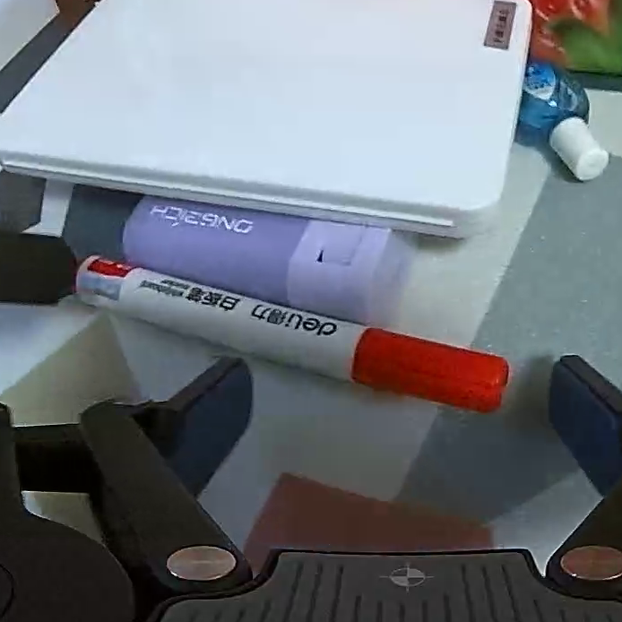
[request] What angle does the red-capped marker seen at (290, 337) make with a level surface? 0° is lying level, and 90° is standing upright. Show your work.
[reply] Ends: right (508, 388); left (76, 274)
Axis, left to right (right, down, forward): x=0.89, y=0.21, z=-0.41
Up: x=-0.24, y=-0.56, z=-0.79
Result: 1 degree
